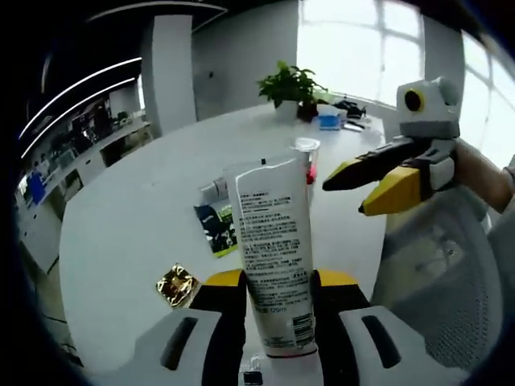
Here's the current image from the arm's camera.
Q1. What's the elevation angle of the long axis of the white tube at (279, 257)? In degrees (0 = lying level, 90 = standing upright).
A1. 51°

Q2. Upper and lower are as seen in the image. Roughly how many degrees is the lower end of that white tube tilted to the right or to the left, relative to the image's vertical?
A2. right by 6°

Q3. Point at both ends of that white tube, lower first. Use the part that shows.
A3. (289, 356) and (269, 154)

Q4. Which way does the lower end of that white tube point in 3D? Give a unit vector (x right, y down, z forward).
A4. [0.09, 0.99, -0.04]

